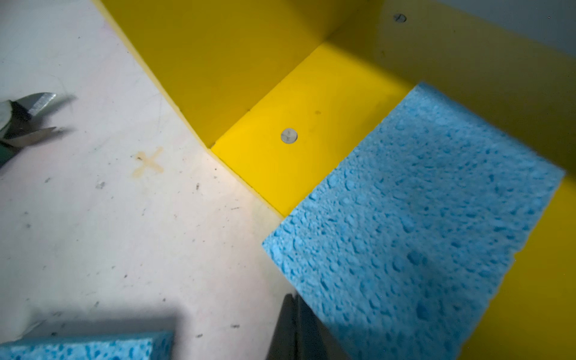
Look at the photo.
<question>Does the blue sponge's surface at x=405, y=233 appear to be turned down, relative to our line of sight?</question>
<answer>no</answer>
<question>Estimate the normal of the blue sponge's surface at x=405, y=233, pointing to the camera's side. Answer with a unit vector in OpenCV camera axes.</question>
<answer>x=-0.05, y=-0.41, z=-0.91</answer>
